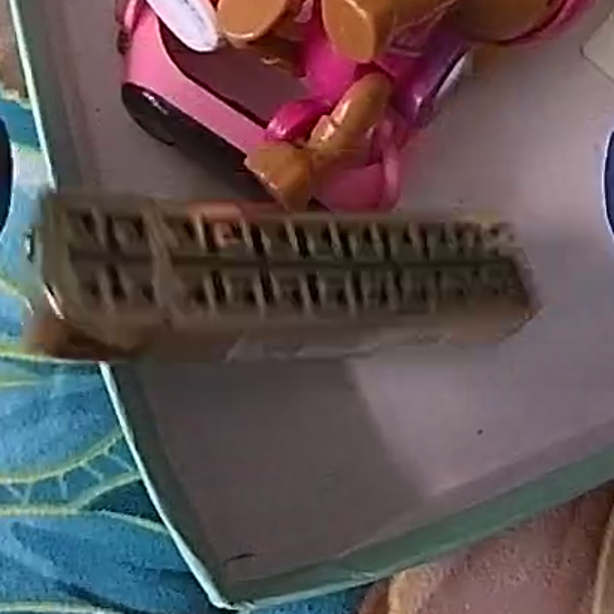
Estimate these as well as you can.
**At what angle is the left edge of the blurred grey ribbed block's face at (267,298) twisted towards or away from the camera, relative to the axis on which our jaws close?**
Towards by 24 degrees.

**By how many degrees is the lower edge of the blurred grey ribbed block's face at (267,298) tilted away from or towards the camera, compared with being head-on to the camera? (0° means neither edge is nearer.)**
Towards by 11 degrees.

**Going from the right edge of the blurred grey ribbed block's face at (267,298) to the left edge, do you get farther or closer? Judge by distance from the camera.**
Closer.

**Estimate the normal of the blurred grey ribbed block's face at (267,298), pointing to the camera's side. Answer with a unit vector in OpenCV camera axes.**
x=0.42, y=-0.17, z=-0.89

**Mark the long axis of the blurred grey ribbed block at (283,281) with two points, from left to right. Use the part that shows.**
(32,263) and (535,277)

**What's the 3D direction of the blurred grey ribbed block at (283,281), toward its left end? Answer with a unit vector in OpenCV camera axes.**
x=-0.90, y=-0.01, z=-0.43

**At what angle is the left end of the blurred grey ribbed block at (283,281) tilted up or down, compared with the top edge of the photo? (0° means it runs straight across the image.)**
Up by 2 degrees.

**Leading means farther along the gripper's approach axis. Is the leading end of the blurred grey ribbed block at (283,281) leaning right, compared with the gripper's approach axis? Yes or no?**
Yes.

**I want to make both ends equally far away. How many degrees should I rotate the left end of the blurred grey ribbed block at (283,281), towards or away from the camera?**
Turn it away from the camera by 26 degrees.

